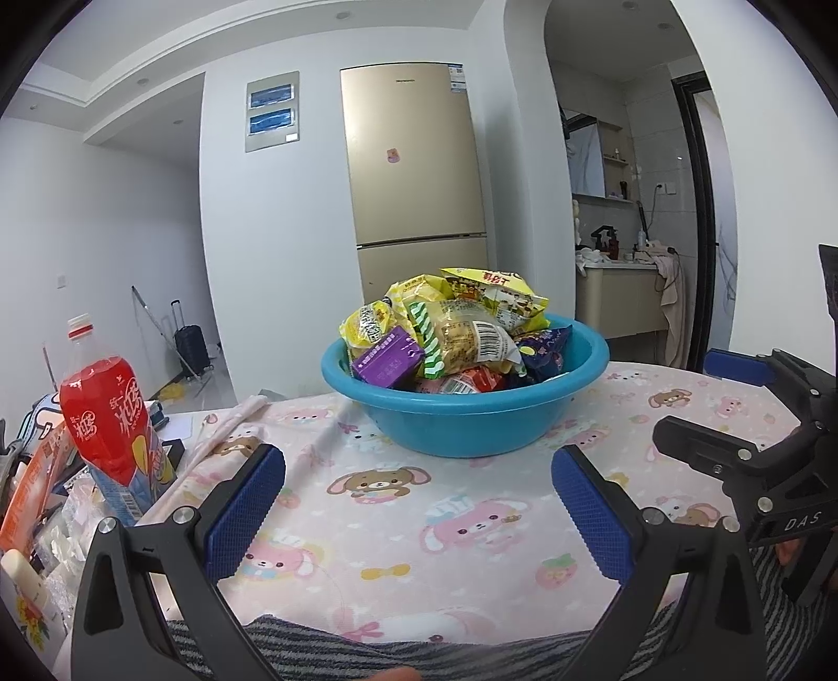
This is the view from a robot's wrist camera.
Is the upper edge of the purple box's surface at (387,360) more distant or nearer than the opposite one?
More distant.
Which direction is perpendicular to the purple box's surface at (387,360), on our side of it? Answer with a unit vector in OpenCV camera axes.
x=0.14, y=-0.34, z=-0.93
